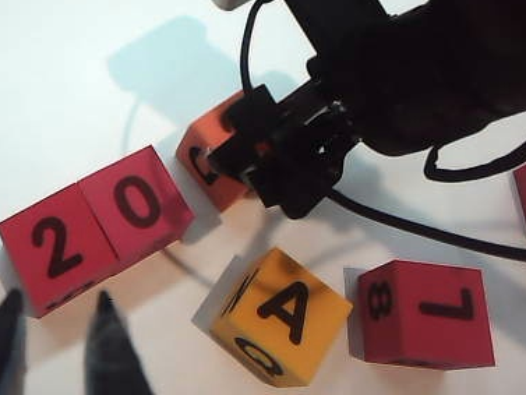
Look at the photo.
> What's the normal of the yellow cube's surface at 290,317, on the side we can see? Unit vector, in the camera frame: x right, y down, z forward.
x=0.27, y=-0.29, z=-0.92
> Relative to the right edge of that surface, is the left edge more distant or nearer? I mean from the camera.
nearer
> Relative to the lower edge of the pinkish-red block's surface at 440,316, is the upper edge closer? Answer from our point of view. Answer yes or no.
no
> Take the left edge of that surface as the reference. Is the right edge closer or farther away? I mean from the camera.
farther away
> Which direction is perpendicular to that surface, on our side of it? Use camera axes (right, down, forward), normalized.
x=0.27, y=-0.27, z=-0.92
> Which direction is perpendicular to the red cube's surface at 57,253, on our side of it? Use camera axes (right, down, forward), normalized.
x=0.28, y=-0.27, z=-0.92
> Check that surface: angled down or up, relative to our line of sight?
up
